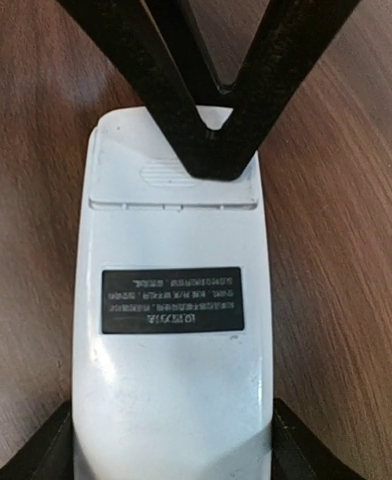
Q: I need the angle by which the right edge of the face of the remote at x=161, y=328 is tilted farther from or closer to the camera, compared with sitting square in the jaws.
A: 3 degrees farther from the camera
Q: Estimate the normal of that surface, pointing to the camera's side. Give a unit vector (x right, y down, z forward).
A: [0.11, -0.25, -0.96]
